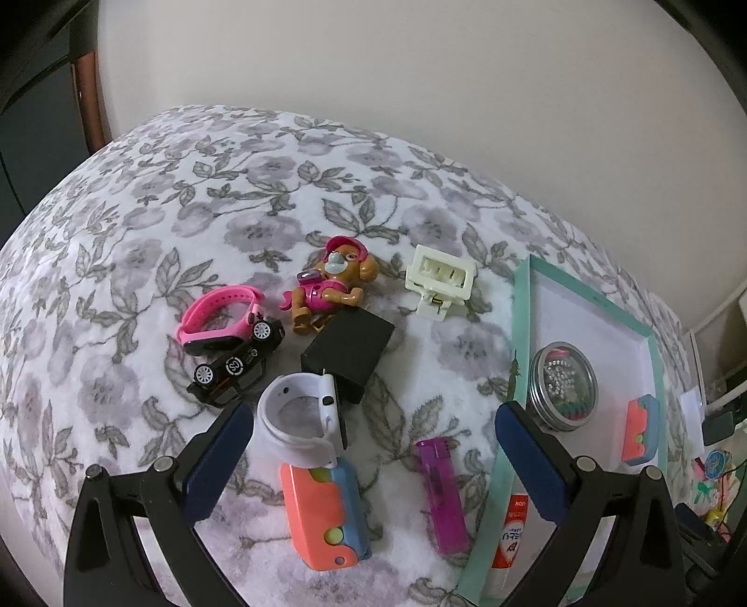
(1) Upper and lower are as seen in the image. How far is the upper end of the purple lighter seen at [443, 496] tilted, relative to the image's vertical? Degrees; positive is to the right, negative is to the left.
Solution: -12
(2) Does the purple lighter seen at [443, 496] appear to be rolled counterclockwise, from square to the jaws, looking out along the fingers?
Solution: Yes
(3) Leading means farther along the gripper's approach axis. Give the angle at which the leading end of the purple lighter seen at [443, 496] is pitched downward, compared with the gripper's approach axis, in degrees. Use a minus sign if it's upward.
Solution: -47
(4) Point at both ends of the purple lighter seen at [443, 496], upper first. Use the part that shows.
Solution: [431, 438] and [454, 554]
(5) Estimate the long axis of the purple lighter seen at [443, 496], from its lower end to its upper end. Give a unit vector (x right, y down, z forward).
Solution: x=-0.18, y=-0.84, z=0.51
